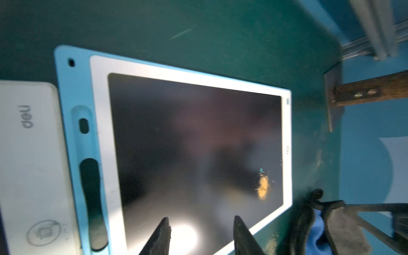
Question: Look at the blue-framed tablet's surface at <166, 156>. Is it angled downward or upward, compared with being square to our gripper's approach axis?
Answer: Upward.

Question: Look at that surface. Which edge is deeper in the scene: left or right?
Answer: The right edge.

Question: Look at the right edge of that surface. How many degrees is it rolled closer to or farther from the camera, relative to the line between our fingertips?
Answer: 34° farther from the camera.

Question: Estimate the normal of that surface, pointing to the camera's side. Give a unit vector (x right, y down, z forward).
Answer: [0.57, -0.01, -0.82]

